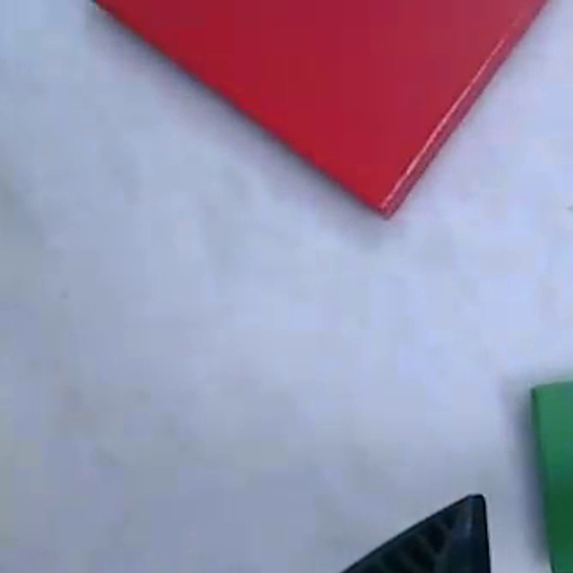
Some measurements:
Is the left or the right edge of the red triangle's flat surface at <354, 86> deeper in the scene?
Left

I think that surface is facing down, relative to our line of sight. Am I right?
No

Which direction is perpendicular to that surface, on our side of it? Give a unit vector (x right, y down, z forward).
(-0.33, -0.09, -0.94)

